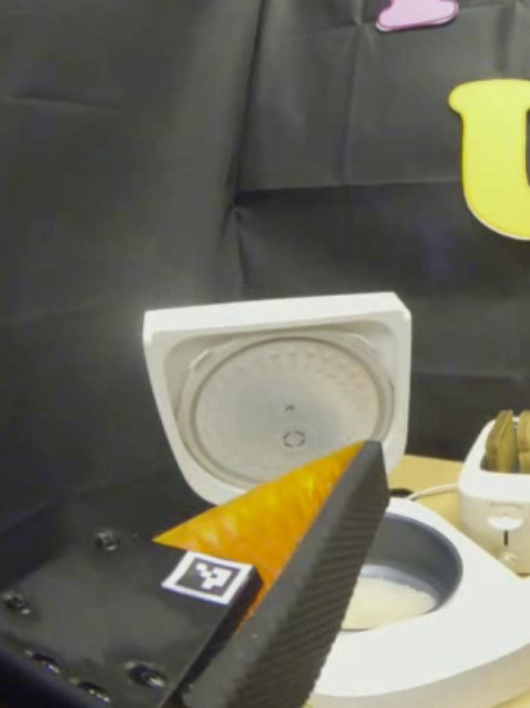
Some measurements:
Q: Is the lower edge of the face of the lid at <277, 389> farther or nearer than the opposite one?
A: Farther
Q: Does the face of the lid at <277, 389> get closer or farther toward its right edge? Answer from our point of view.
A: Farther
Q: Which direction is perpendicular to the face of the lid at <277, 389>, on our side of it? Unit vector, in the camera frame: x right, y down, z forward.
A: [0.23, 0.51, -0.83]
